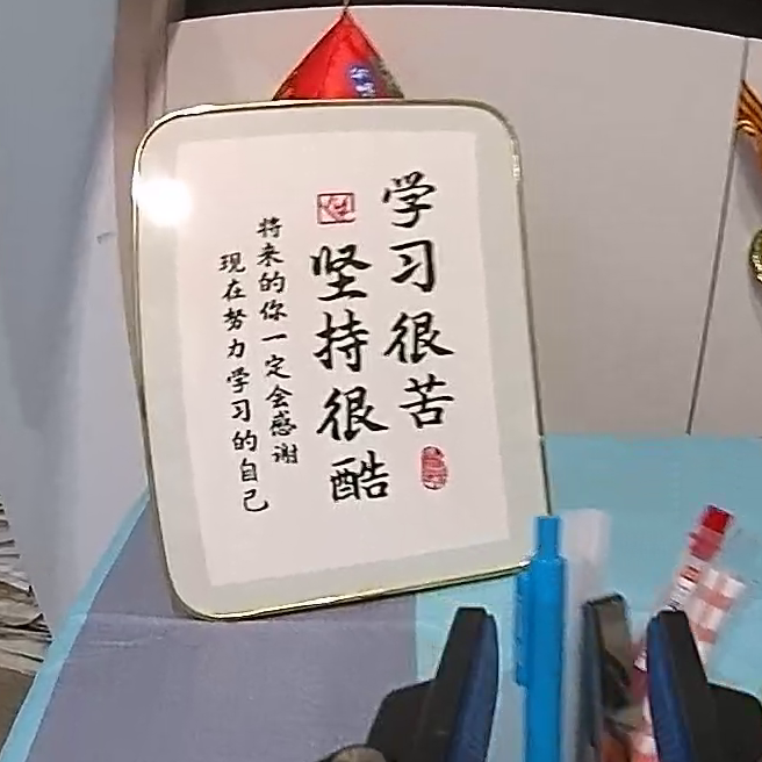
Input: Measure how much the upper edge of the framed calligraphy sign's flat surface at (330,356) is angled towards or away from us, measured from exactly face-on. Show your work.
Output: Normal (right, down, forward): [0.15, -0.05, -0.99]
Result: away from us by 5°
